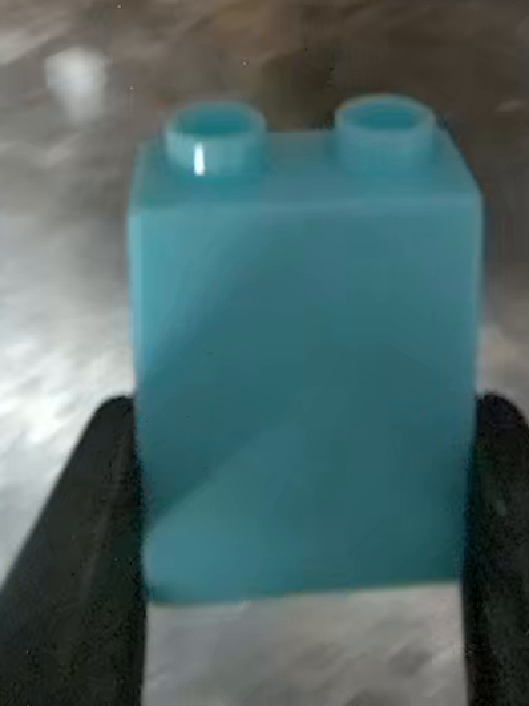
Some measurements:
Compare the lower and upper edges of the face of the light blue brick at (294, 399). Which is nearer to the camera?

Upper.

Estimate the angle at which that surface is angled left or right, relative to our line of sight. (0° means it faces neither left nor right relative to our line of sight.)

Right by 4°.

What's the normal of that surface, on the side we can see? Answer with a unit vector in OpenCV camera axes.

(0.03, 0.56, -0.83)

